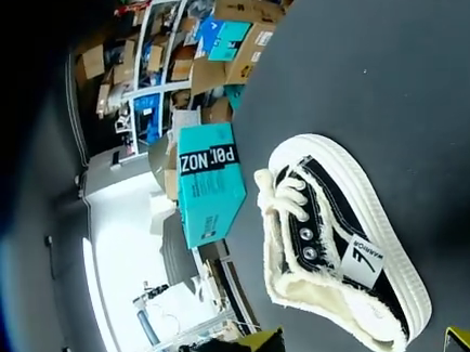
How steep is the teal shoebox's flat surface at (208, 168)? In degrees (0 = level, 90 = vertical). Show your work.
Normal (right, down, forward): [0.20, -0.50, -0.84]
Up: [-0.95, 0.12, -0.28]
Result: 89 deg
